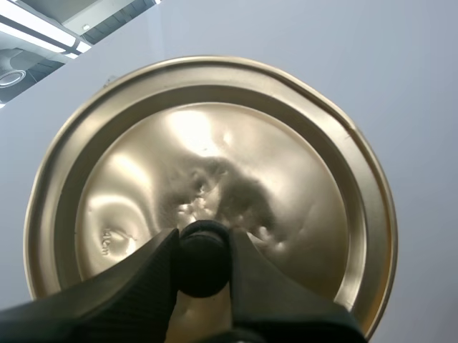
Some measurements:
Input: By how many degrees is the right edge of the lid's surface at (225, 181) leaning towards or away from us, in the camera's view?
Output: towards by 3°
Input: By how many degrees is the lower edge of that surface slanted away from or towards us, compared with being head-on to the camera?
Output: towards by 2°
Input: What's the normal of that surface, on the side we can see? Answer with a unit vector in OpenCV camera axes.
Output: [-0.04, -0.07, -1.00]
